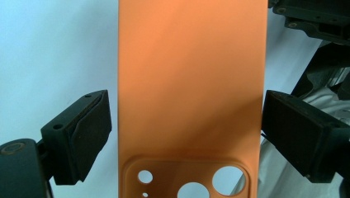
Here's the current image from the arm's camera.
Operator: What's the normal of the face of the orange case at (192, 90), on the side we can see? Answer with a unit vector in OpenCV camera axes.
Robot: x=0.00, y=0.08, z=-1.00
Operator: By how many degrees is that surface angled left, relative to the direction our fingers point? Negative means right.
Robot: 0
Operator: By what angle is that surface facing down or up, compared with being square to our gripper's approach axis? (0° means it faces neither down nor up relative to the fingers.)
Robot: 13° up
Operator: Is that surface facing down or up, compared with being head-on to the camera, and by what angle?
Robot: 2° down
